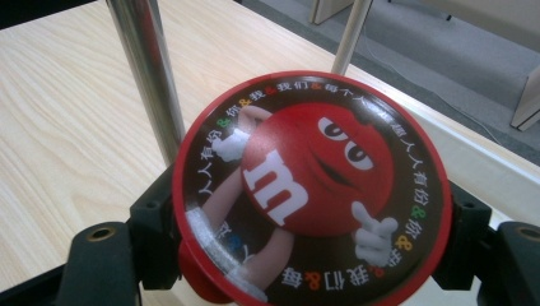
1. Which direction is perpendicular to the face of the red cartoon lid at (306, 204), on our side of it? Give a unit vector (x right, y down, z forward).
[0.08, -0.47, -0.88]
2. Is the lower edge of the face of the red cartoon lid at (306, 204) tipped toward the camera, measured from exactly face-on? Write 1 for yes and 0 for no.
1
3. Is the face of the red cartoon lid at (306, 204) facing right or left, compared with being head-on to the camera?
Right
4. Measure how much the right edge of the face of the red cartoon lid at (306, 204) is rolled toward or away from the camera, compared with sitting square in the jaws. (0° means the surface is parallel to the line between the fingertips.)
Away from the camera by 4°
